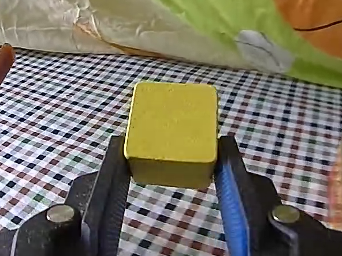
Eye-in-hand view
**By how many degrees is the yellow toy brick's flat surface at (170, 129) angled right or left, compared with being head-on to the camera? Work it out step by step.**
Normal (right, down, forward): x=-0.04, y=-0.39, z=-0.92
Result: 3 deg left

